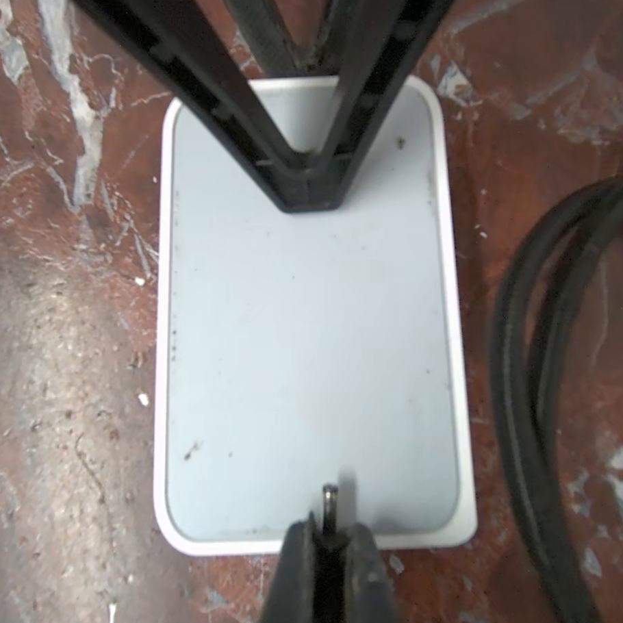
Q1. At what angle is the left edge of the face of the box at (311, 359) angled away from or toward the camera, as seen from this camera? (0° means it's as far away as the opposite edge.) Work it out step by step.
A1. Normal (right, down, forward): [-0.04, -0.12, -0.99]
Result: away by 2 degrees

